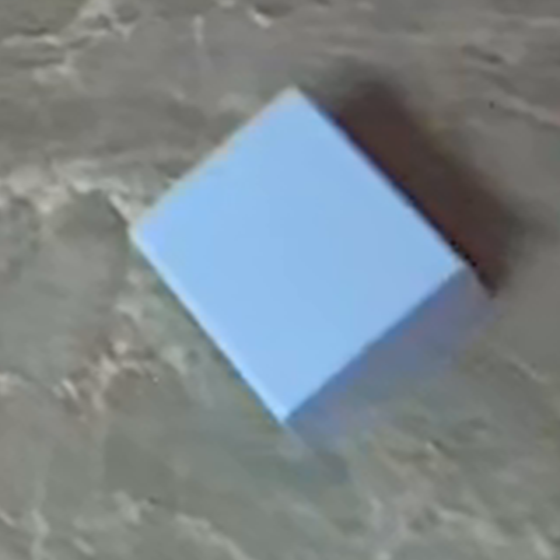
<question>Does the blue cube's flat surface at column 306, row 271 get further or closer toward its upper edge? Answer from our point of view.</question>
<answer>Further</answer>
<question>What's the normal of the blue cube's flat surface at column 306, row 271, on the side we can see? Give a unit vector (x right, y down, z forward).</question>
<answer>x=-0.26, y=-0.28, z=-0.92</answer>
